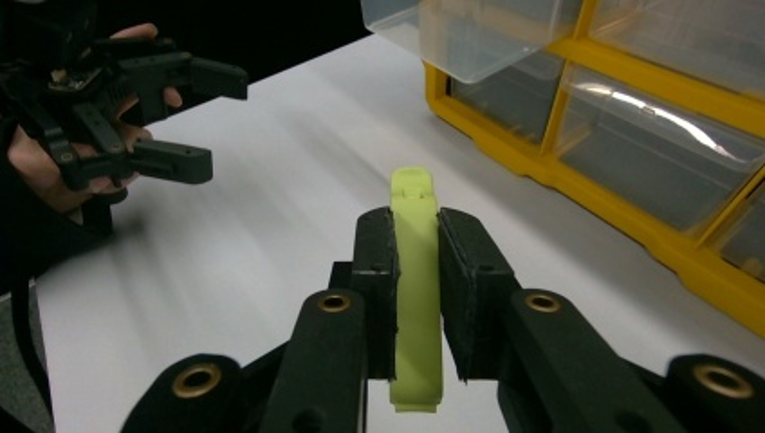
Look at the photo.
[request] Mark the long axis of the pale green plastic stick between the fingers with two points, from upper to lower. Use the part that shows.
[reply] 414,168 and 421,412
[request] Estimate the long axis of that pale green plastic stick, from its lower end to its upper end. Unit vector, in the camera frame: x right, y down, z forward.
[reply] [0.00, -0.92, 0.40]
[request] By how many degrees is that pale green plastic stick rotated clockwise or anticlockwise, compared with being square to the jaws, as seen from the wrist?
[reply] 0°
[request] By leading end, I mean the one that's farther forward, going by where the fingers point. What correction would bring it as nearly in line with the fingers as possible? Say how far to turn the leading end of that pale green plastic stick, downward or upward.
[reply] Turn it 49° down
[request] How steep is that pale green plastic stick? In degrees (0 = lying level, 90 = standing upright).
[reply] 18°
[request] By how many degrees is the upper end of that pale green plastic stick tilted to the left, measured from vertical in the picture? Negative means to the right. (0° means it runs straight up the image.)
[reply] 2
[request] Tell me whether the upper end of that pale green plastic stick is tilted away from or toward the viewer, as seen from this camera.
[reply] Away
